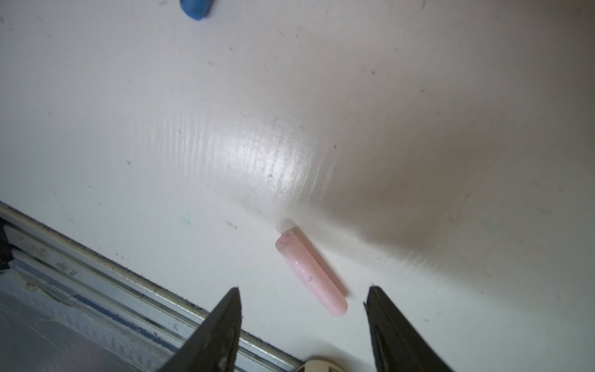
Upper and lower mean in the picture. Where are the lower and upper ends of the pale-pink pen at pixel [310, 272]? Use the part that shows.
[342, 315] and [282, 234]
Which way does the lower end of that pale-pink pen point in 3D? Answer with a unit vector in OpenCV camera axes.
x=0.59, y=0.79, z=0.15
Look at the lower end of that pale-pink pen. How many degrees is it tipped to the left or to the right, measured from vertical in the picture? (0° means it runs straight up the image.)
37° right
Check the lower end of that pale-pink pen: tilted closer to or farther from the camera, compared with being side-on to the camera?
Farther
